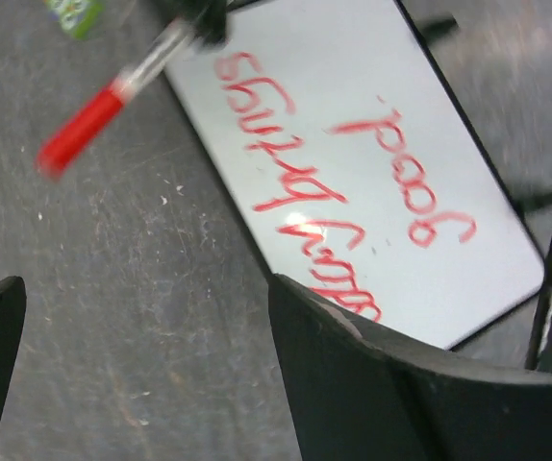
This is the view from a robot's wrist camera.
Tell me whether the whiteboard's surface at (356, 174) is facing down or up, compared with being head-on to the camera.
Up.
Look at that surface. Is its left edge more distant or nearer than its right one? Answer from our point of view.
Nearer.
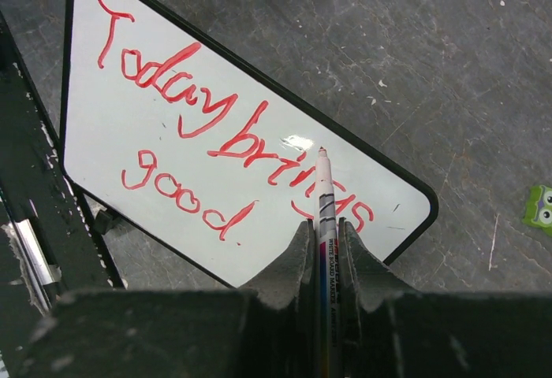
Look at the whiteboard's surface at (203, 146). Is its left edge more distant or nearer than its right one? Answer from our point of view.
More distant.
